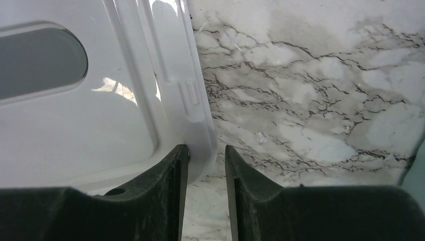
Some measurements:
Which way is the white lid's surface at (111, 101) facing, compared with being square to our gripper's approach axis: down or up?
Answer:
up
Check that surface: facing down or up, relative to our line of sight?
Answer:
down
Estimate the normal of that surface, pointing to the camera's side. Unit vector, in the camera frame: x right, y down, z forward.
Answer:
x=0.07, y=0.37, z=-0.92
